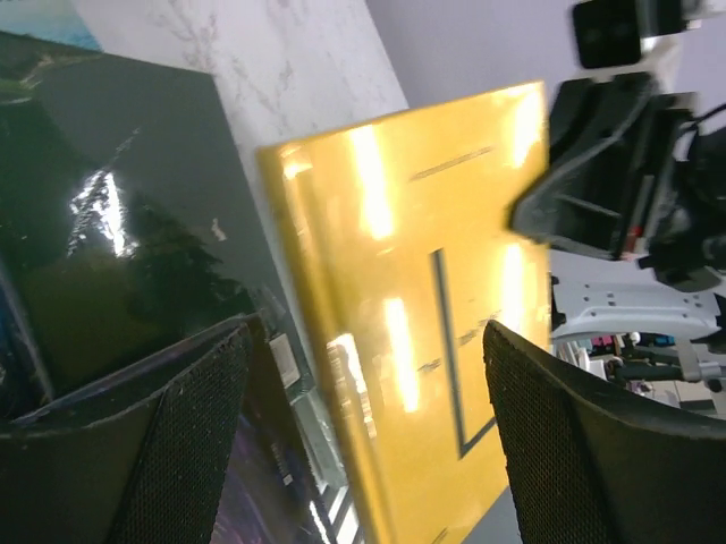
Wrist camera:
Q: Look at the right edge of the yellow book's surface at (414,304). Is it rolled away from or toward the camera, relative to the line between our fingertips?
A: away from the camera
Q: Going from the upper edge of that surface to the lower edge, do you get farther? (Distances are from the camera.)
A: yes
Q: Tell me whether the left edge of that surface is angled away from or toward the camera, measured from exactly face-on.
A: toward the camera
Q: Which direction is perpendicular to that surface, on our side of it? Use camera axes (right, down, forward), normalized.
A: x=0.63, y=0.19, z=-0.75
